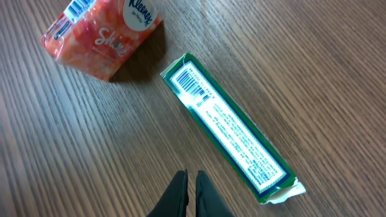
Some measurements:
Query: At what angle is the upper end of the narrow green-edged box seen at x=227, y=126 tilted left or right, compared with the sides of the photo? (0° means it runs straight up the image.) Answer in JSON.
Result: {"direction": "left", "degrees": 38}
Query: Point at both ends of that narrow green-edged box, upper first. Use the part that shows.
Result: x=175, y=60 and x=288, y=203
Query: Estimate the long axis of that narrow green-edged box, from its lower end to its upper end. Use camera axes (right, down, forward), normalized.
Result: x=-0.59, y=-0.78, z=0.23
